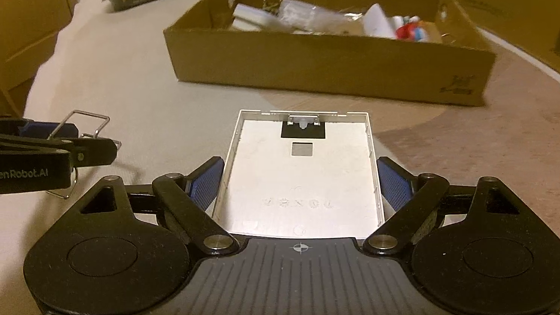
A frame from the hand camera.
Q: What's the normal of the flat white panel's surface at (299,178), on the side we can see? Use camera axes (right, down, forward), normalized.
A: [-0.07, -0.57, -0.82]
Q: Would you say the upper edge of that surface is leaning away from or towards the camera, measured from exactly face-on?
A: away
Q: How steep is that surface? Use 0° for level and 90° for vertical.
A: 4°
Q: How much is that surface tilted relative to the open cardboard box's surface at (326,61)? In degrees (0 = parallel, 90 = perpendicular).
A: 87°
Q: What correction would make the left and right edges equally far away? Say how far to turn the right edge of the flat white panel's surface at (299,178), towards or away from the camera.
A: turn it 1° away from the camera
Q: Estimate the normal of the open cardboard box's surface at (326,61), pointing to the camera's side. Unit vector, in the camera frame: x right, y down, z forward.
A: [-0.22, 0.77, -0.59]
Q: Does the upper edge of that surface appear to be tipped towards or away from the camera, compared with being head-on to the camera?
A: towards
